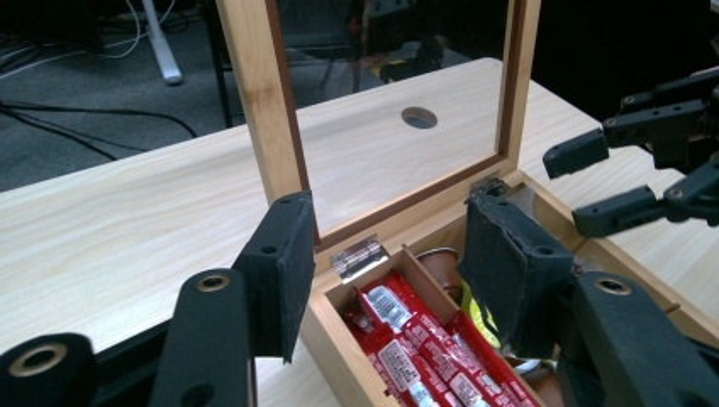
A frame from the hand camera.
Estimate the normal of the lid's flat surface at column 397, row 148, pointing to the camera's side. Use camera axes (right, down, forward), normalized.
x=0.59, y=0.35, z=-0.73
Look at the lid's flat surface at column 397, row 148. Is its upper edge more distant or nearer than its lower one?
Nearer.
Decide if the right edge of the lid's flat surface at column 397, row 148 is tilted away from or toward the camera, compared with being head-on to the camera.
Away.
